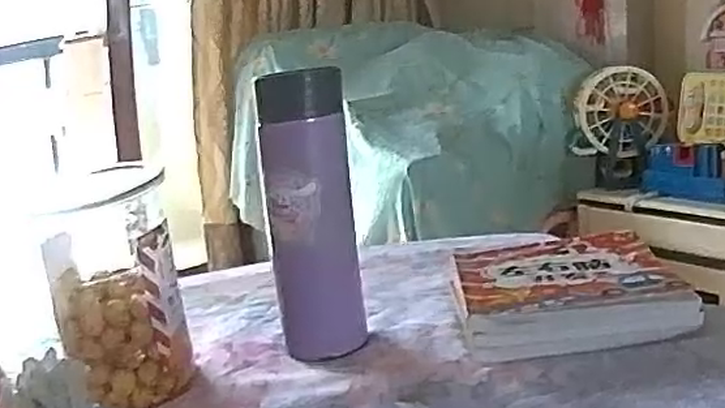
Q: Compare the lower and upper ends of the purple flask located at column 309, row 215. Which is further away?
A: Lower.
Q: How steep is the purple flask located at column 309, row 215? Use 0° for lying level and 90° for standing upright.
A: 88°.
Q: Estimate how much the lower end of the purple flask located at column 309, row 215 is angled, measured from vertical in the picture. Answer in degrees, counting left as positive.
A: -7
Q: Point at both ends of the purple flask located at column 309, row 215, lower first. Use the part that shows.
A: column 330, row 361 and column 296, row 69
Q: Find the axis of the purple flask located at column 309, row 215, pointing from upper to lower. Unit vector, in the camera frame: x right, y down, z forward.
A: [0.12, 0.98, 0.13]
